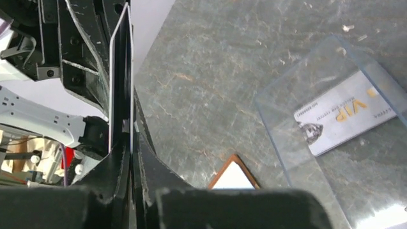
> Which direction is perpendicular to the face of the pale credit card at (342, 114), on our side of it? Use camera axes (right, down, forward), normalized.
x=-0.76, y=-0.31, z=-0.57
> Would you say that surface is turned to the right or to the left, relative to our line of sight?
To the left.
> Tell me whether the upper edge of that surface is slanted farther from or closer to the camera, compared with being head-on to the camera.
Farther from the camera.
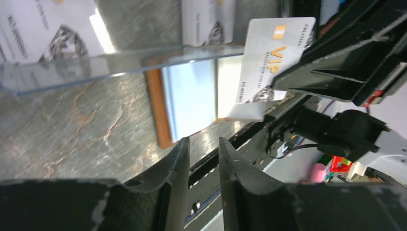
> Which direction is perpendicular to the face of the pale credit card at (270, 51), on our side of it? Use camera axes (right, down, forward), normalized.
x=0.19, y=0.72, z=-0.67
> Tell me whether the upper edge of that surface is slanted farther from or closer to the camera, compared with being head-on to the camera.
Closer to the camera.
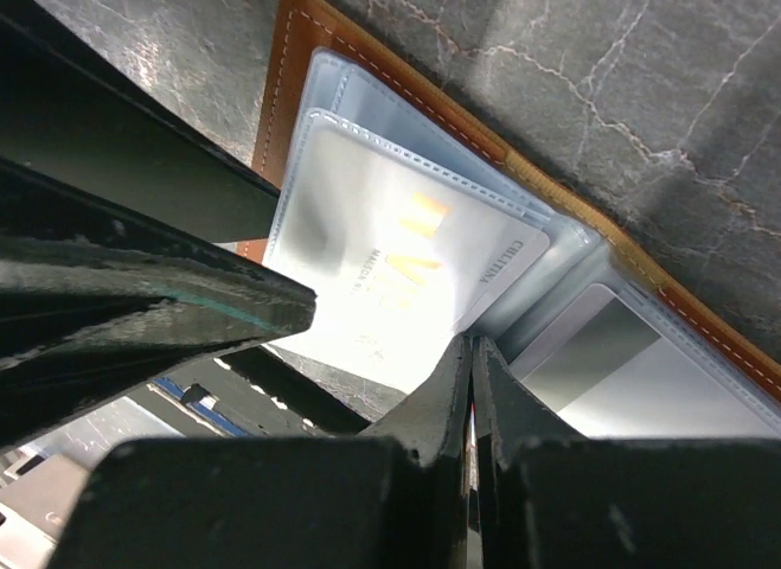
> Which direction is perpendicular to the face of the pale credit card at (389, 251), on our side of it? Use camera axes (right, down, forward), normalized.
x=-0.28, y=0.72, z=-0.63
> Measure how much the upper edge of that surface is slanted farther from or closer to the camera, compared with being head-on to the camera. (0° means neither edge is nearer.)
Closer to the camera by 45 deg.
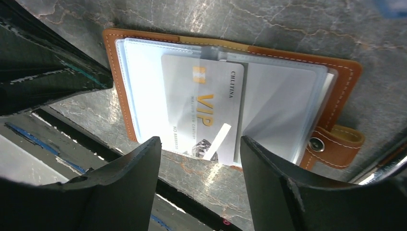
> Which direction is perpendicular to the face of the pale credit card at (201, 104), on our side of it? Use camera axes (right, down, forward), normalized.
x=-0.35, y=0.53, z=-0.78
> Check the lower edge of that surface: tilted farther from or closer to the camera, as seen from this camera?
Farther from the camera.
